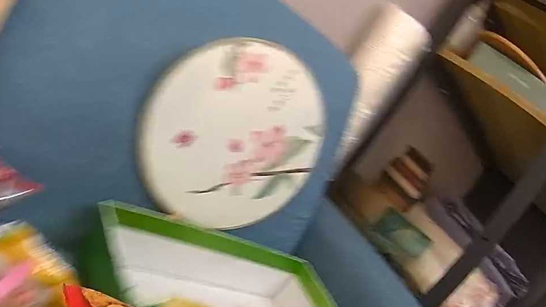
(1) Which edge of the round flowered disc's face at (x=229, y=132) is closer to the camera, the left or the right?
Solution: the left edge
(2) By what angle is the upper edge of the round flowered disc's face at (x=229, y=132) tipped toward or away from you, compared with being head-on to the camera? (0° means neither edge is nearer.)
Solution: 20 degrees toward me
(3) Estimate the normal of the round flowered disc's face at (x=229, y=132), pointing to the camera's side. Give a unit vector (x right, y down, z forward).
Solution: x=0.52, y=0.36, z=-0.78
